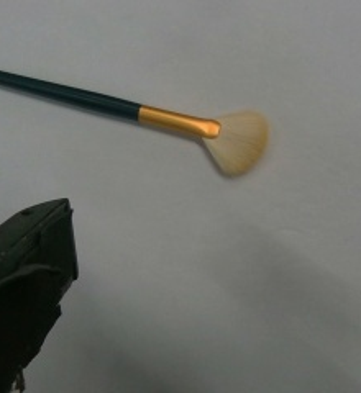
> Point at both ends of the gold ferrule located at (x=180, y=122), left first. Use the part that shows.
(x=139, y=114) and (x=219, y=131)
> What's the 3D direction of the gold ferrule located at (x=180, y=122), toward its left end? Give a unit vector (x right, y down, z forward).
(-0.96, -0.22, 0.16)
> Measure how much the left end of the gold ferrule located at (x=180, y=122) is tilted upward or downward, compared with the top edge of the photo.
12° upward.
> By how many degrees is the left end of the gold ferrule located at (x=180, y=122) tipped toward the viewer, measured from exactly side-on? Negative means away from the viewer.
-12
